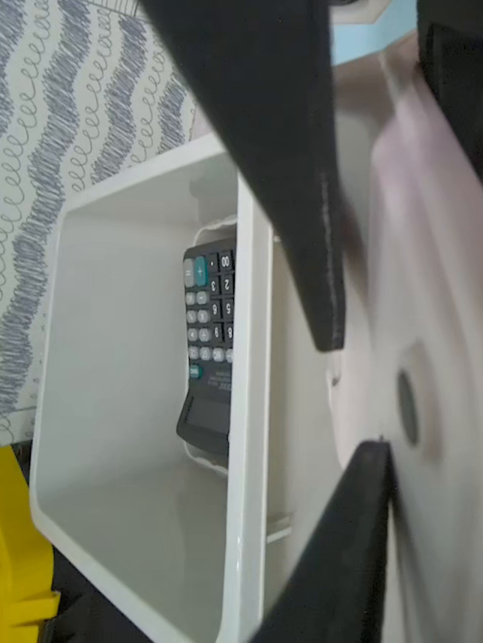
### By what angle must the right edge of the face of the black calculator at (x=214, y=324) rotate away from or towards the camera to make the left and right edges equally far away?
turn it 64° away from the camera

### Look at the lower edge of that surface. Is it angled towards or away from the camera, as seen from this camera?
away

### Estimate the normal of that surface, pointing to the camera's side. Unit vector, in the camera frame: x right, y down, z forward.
x=-0.87, y=0.14, z=-0.47

